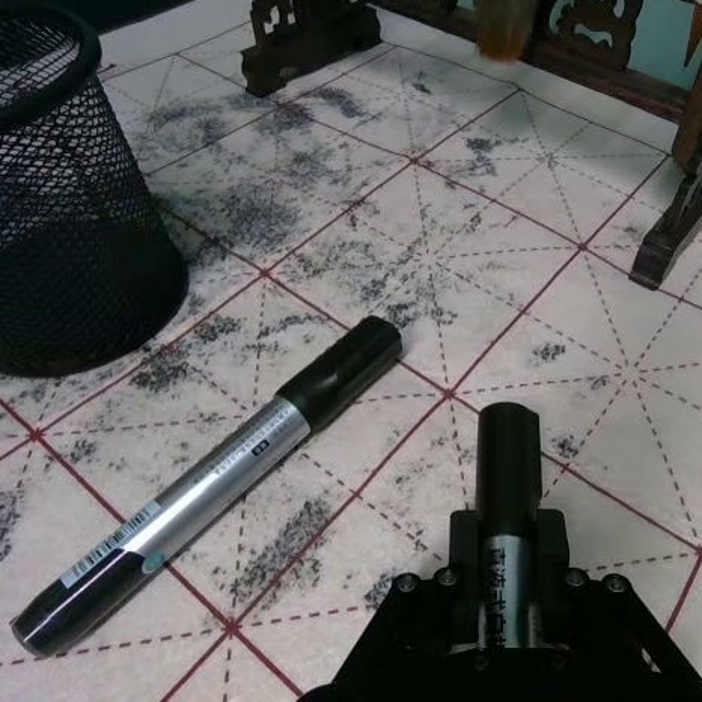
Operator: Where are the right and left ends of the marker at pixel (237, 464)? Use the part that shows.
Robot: (393, 326) and (26, 648)
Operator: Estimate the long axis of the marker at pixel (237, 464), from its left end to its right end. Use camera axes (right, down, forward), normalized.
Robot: [0.71, -0.62, 0.35]
